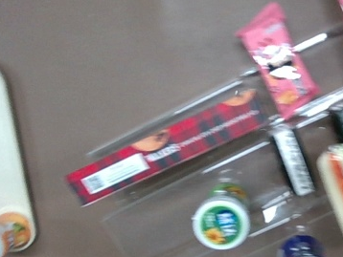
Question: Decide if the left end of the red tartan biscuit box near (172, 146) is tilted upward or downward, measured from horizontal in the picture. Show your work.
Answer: Ends: left (74, 191); right (261, 105)
Result: down

